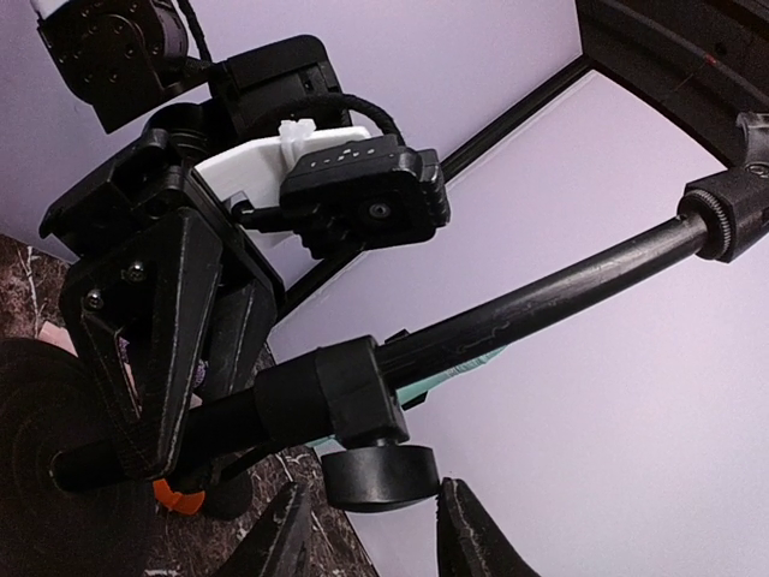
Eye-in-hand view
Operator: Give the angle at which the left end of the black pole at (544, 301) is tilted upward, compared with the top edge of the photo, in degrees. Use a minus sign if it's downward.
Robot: -25
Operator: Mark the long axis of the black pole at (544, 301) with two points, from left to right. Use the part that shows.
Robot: (381, 372) and (703, 221)
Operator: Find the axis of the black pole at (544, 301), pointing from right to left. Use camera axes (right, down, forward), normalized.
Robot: [-0.92, 0.39, 0.03]
